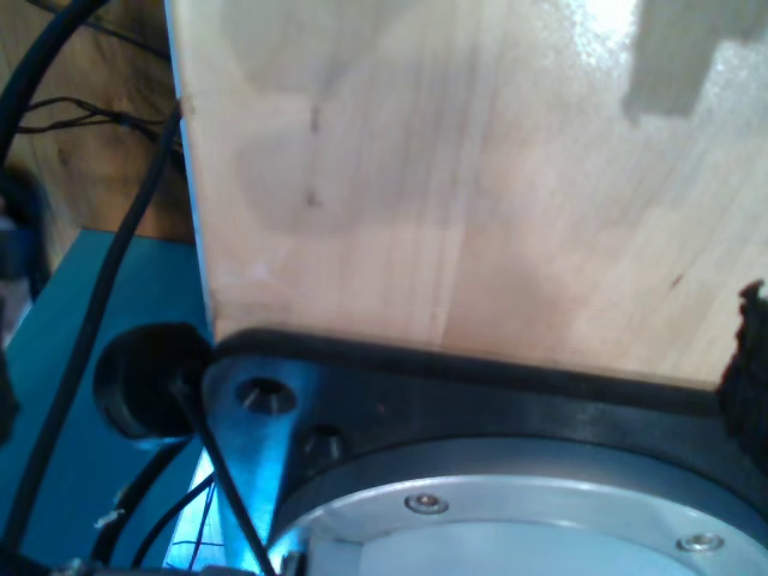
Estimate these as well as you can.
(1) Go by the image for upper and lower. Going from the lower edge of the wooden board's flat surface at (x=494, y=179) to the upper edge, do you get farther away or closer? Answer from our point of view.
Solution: closer
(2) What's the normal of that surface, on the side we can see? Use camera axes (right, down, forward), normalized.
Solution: (-0.12, 0.69, -0.71)
